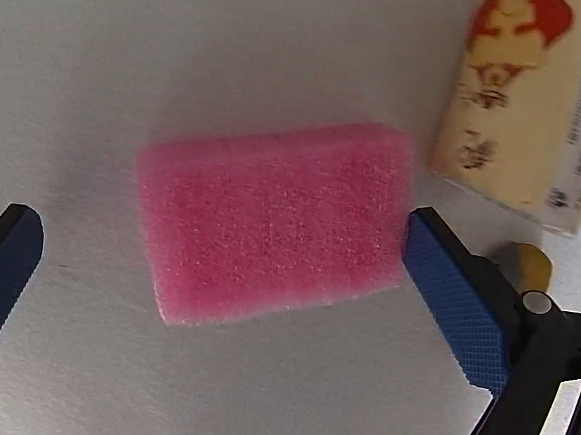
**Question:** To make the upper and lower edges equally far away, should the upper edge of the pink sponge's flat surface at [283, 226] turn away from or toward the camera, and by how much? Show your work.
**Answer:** Normal (right, down, forward): [0.25, 0.31, -0.92]
Result: Turn it away from the camera by 20°.

